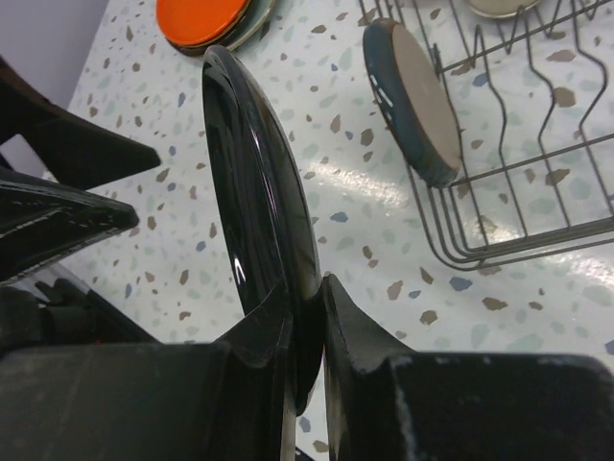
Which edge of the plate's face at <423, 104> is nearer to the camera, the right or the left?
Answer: Left
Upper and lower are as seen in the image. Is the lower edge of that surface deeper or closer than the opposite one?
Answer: Closer
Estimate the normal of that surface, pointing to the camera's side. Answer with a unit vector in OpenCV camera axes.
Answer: x=0.74, y=-0.28, z=-0.61
